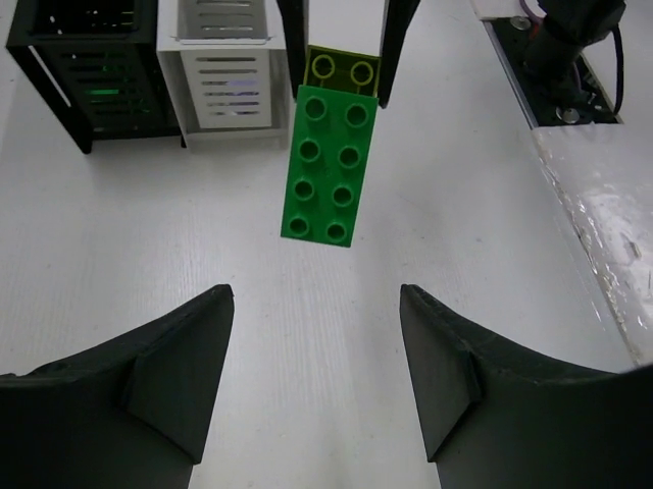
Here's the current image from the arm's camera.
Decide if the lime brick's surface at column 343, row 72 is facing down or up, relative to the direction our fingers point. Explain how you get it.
Normal (right, down, forward): [-0.02, 0.23, -0.97]
Fingers: [0.00, -0.77, 0.64]
Result: up
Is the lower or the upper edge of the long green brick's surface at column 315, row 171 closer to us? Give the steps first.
Normal (right, down, forward): [-0.03, 0.32, -0.95]
Result: upper
